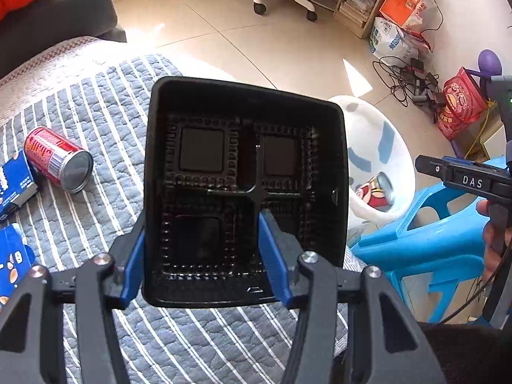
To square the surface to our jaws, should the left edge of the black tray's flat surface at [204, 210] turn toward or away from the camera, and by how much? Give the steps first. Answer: Normal (right, down, forward): [0.33, 0.02, -0.94]
Line between the fingertips: [0.97, -0.01, 0.24]
Result: Turn it 6 deg away from the camera
